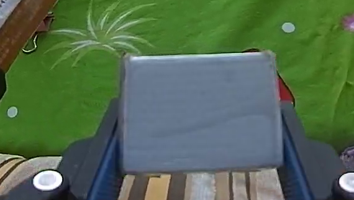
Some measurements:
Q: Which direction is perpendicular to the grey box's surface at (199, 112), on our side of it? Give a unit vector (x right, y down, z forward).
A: (-0.06, -0.19, -0.98)
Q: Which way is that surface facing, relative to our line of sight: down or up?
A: up
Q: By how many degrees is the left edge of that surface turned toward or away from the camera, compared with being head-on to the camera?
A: 0°
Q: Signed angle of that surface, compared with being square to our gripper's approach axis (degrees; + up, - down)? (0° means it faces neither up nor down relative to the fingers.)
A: 40
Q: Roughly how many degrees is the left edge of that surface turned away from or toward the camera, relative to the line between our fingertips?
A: 0°
